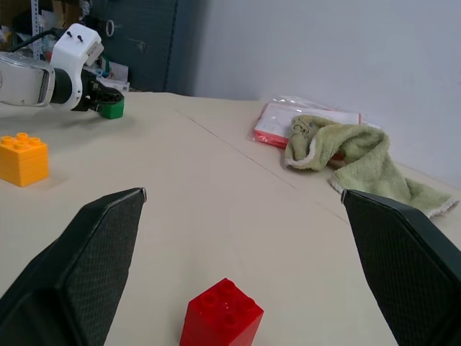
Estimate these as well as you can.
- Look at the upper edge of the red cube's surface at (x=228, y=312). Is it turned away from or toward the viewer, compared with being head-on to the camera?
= away
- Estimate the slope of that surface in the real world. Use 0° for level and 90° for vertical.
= 5°
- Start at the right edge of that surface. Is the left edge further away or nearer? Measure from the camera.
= nearer
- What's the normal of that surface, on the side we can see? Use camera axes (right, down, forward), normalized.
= (0.16, -0.86, -0.48)
